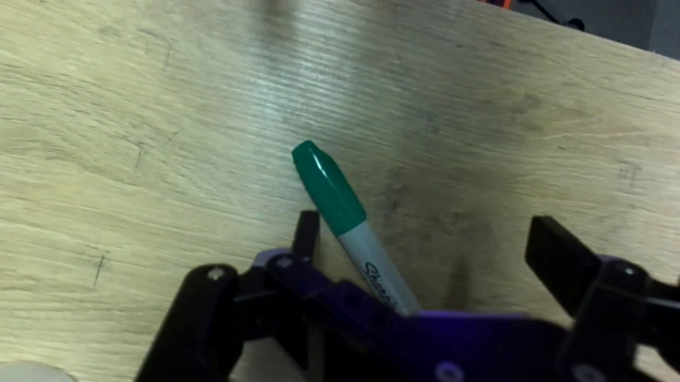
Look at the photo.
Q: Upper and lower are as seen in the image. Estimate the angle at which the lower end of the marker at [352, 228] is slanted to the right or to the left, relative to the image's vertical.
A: 32° right
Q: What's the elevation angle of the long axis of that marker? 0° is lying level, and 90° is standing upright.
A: 3°
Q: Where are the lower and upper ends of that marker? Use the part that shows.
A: [407, 317] and [299, 144]
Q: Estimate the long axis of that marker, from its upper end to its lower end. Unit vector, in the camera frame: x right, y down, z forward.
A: [0.53, 0.85, 0.06]
